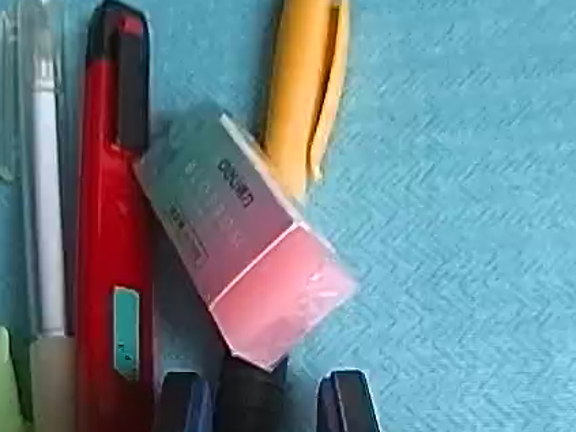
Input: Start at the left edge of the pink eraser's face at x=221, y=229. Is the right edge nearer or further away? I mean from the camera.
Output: Nearer
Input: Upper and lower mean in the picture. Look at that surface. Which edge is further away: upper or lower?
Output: Upper
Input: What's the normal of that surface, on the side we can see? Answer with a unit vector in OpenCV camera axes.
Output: [-0.55, -0.43, -0.72]
